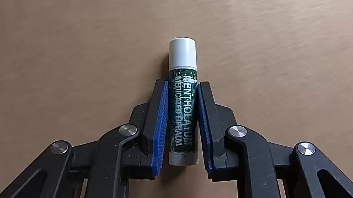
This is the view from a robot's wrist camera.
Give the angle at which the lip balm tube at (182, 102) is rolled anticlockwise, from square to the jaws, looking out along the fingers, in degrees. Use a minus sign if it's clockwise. -1
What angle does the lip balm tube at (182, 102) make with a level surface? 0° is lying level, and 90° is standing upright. 2°
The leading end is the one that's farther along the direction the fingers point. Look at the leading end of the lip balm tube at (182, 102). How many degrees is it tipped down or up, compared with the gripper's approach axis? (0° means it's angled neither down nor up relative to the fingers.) up by 46°
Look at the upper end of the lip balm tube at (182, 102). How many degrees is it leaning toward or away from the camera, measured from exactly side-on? away from the camera by 10°
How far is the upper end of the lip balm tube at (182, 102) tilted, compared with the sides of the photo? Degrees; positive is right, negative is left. 0
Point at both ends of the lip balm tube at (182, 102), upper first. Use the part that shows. (183, 37) and (182, 165)
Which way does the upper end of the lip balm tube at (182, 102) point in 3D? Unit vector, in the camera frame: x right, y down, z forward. [0.02, -0.98, 0.17]
